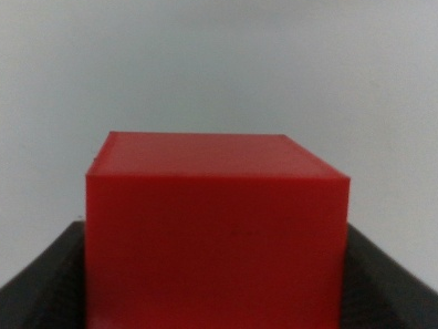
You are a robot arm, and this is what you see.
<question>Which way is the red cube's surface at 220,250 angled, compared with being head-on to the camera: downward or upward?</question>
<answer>Downward.</answer>
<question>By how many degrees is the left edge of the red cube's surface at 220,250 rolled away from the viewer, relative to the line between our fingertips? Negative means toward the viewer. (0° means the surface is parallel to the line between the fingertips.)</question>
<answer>-4</answer>
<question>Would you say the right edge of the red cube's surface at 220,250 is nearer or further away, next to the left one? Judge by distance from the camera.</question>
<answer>Further away.</answer>
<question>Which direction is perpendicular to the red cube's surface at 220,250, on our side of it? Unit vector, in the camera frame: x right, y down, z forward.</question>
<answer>x=0.14, y=0.18, z=-0.97</answer>
